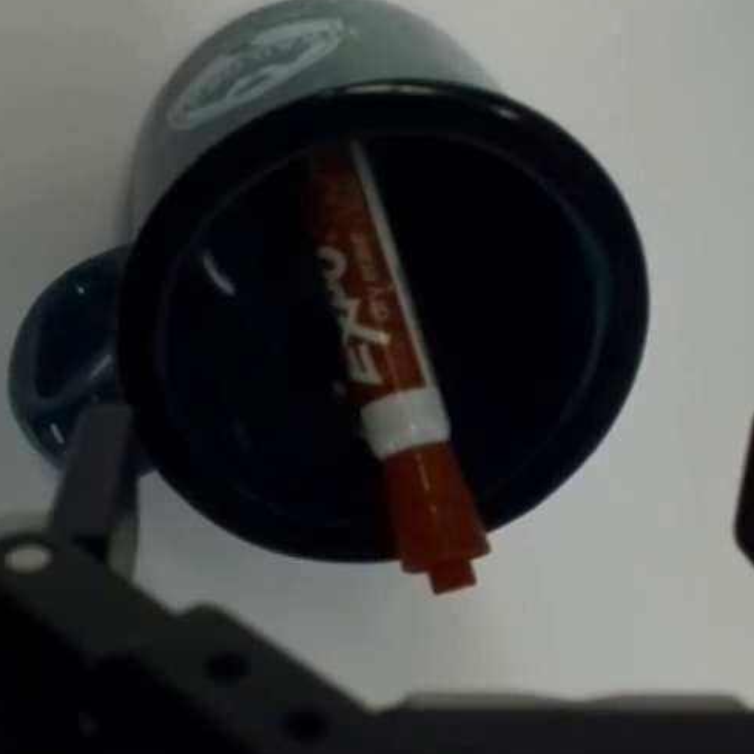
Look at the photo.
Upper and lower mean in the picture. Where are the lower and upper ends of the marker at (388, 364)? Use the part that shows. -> (453, 589) and (325, 145)
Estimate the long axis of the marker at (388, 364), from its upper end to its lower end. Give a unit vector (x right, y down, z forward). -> x=0.26, y=0.95, z=-0.18
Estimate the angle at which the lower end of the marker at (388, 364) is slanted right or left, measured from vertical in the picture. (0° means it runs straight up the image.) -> 16° right.
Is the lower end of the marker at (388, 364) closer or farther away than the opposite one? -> Closer.
